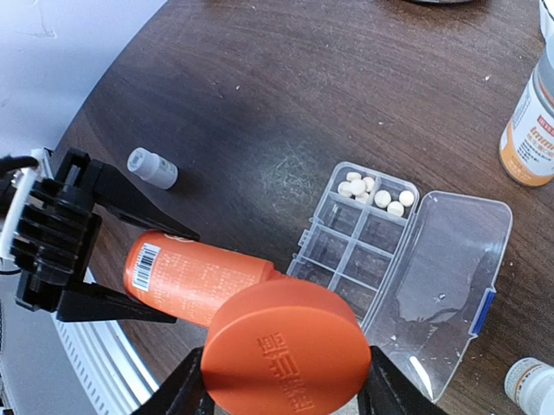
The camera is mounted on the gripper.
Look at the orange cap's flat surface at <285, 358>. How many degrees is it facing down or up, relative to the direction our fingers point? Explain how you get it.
Normal (right, down, forward): (0.04, 0.20, -0.98)
Fingers: (0.02, -0.41, 0.91)
Result: 12° up
